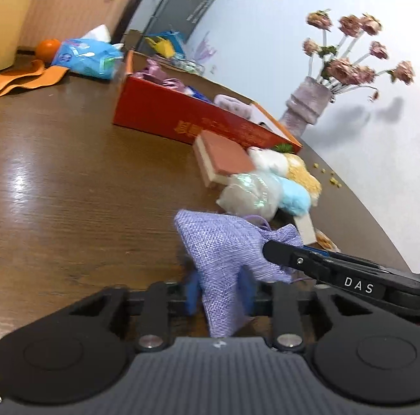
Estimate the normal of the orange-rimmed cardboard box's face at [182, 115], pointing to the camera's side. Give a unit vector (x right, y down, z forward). [0.27, 0.73, -0.63]
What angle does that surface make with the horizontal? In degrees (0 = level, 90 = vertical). 89°
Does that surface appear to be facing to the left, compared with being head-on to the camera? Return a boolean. false
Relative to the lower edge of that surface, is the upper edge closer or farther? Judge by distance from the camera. closer
